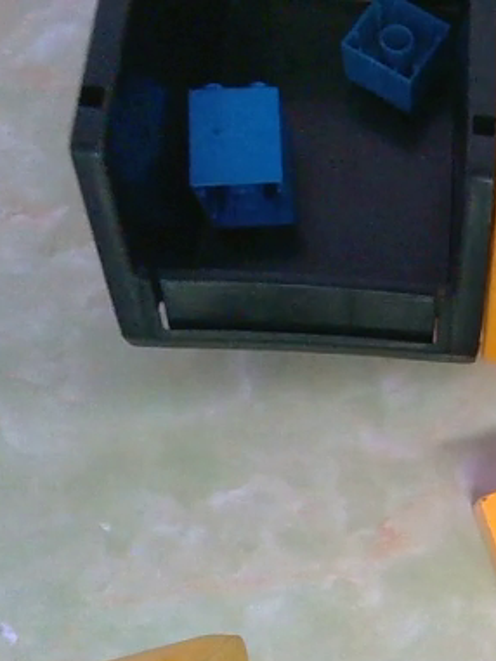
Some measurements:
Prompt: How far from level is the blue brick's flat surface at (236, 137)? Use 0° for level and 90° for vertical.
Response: 1 deg

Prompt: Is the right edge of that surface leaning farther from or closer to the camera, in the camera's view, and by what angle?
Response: 13 deg closer to the camera

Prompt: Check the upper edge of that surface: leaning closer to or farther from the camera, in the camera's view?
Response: Farther from the camera

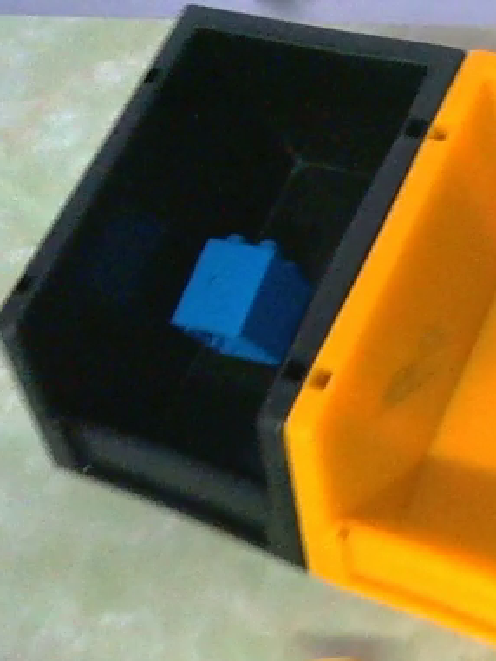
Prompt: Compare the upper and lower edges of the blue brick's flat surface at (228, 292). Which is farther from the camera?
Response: The upper edge

